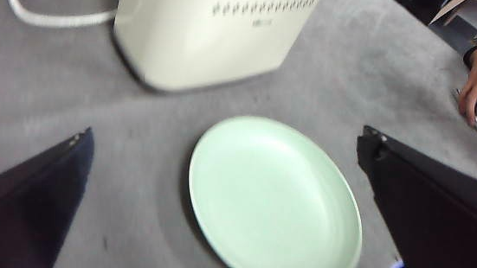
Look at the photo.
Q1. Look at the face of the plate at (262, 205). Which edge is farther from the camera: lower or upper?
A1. Upper

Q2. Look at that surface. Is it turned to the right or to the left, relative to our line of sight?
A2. Right

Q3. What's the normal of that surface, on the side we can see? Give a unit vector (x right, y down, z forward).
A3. x=0.36, y=-0.59, z=-0.72

